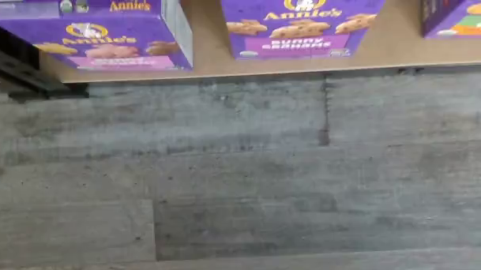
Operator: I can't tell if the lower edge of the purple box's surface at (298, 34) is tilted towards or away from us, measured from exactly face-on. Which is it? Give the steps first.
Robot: Normal (right, down, forward): [0.02, 0.99, -0.12]
Result: away
